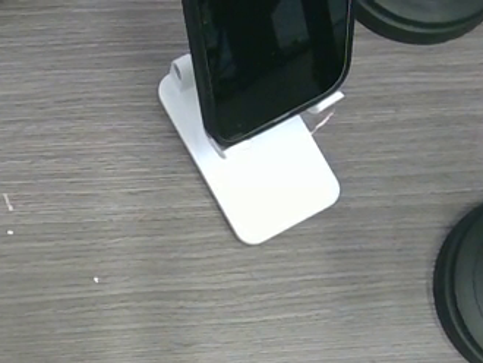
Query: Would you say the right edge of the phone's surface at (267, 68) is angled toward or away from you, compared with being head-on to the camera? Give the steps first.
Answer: Normal (right, down, forward): [0.51, 0.54, -0.67]
Result: away
